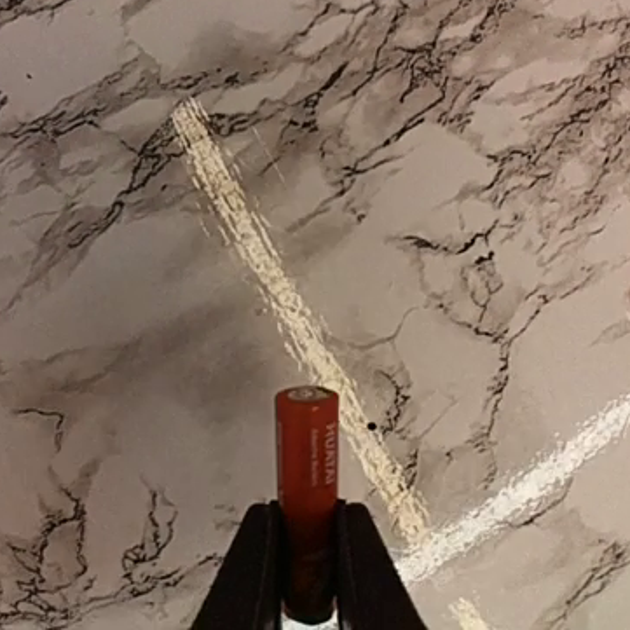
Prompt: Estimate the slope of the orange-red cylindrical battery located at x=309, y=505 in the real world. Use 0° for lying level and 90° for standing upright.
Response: 9 degrees

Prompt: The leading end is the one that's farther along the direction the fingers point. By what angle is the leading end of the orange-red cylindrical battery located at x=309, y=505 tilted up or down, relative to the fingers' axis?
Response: Up by 64 degrees

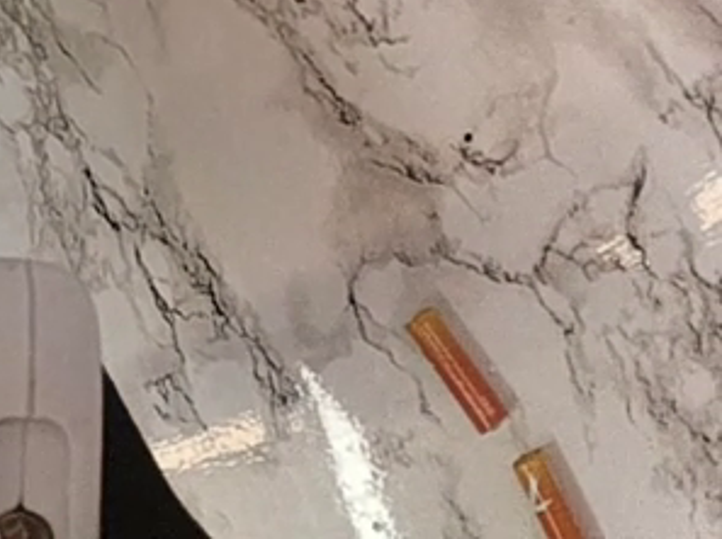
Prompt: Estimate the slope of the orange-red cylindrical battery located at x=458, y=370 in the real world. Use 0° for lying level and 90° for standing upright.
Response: 3 degrees

